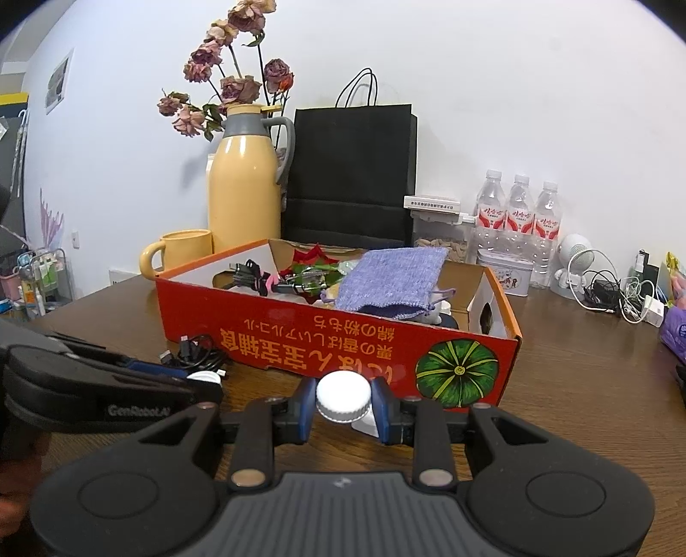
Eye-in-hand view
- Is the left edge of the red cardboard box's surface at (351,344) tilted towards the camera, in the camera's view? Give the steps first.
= Normal (right, down, forward): [-0.32, 0.30, -0.90]
Result: No
